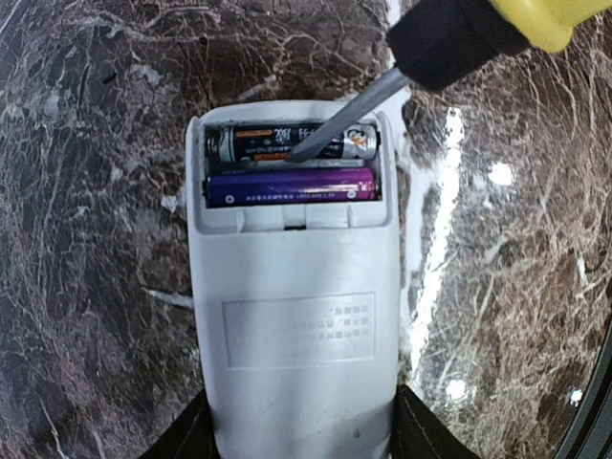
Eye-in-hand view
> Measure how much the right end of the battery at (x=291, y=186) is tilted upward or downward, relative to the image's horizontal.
2° up
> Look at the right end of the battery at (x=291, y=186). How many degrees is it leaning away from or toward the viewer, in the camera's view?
2° away
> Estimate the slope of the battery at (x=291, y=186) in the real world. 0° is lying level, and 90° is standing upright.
8°
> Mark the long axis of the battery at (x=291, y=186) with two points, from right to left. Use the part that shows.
(x=376, y=185) and (x=205, y=189)
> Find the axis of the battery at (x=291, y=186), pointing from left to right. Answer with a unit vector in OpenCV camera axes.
(1.00, -0.03, 0.08)
